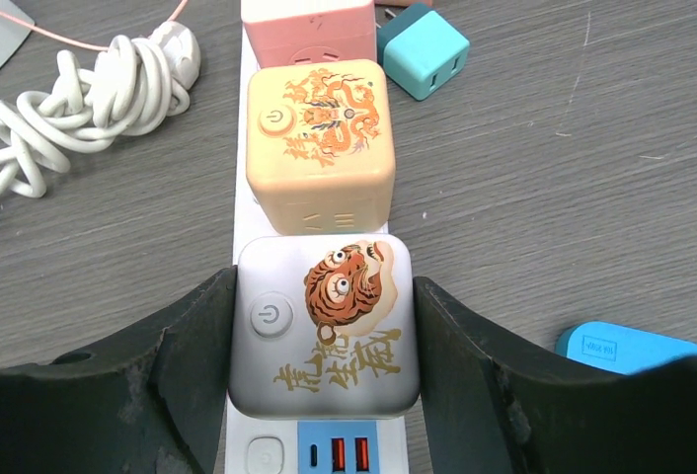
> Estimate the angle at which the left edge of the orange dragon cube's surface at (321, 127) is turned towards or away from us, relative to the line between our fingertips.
Away from us by 5 deg
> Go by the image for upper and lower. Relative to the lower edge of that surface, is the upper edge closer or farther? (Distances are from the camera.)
Farther
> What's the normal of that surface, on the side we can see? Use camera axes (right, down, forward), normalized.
x=-0.06, y=-0.31, z=-0.95
